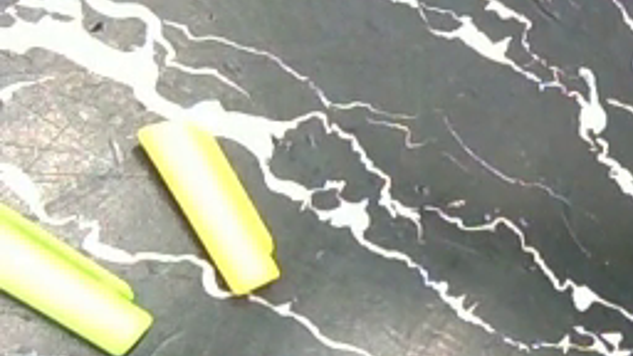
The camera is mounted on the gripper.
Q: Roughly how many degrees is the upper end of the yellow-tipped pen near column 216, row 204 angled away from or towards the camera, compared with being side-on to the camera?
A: 5° away
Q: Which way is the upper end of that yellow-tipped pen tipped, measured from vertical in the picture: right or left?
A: left
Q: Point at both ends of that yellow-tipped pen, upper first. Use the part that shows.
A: column 165, row 120 and column 265, row 284
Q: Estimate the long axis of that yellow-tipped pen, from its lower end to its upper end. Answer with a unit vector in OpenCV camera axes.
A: [-0.46, -0.88, 0.07]
